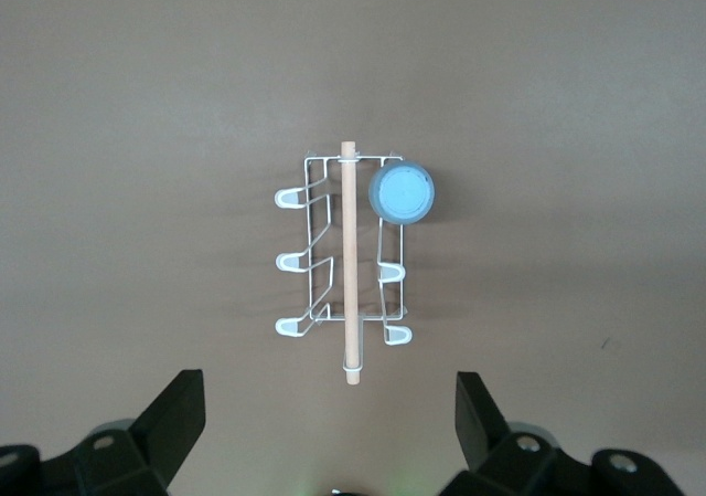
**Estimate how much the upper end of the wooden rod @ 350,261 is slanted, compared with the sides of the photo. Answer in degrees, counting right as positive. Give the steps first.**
Ends: upper 347,141; lower 353,385
Result: -1

